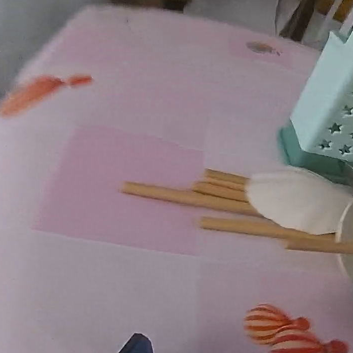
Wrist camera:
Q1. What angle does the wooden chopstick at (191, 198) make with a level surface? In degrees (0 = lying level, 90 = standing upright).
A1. 1 degree

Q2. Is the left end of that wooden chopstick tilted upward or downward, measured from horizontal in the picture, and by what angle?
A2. 10 degrees upward

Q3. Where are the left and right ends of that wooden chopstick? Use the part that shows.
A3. (121, 186) and (261, 212)

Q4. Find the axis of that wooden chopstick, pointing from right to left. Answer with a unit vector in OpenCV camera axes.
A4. (-0.98, -0.19, 0.04)

